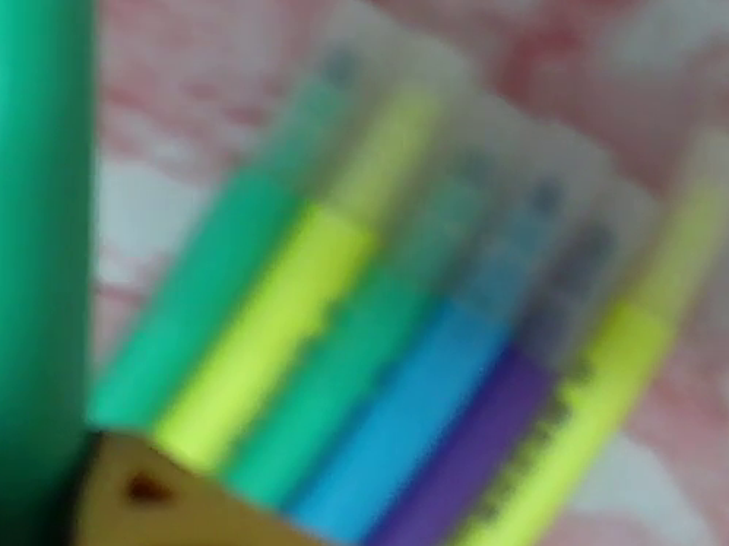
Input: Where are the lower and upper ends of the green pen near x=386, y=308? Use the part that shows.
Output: x=244, y=497 and x=512, y=107
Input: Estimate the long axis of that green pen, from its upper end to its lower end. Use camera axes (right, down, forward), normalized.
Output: [-0.56, 0.83, 0.03]
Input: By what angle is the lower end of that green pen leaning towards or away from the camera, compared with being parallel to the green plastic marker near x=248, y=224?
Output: Away by 1°.
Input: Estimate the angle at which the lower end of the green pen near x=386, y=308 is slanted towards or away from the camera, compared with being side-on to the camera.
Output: Away by 3°.
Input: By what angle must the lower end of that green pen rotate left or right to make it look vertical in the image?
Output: Turn it right by 35°.
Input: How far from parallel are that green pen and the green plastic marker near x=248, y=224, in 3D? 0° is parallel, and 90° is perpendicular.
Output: 2°.
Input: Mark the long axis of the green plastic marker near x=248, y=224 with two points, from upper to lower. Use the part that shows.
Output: x=379, y=9 and x=105, y=429
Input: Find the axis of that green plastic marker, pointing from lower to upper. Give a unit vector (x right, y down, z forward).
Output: [0.54, -0.84, -0.01]
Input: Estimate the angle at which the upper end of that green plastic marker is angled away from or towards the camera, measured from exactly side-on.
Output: Towards by 2°.
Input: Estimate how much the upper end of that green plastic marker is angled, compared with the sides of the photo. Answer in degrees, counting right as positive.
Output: 33
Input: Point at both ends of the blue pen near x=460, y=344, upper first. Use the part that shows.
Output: x=583, y=138 and x=317, y=537
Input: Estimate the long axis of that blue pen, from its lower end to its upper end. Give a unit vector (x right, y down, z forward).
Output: [0.55, -0.84, -0.03]
